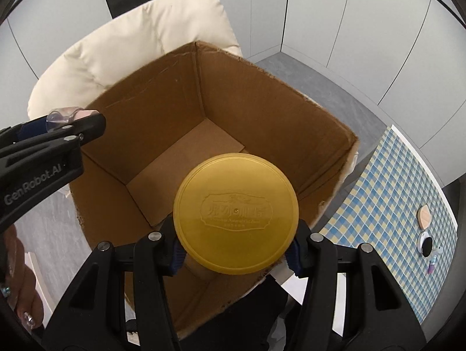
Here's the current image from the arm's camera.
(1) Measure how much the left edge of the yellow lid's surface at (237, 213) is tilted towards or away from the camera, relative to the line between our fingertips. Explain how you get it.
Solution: Normal (right, down, forward): [0.00, -0.27, -0.96]
Line between the fingertips: [1.00, 0.00, 0.00]
Result: 0 degrees.
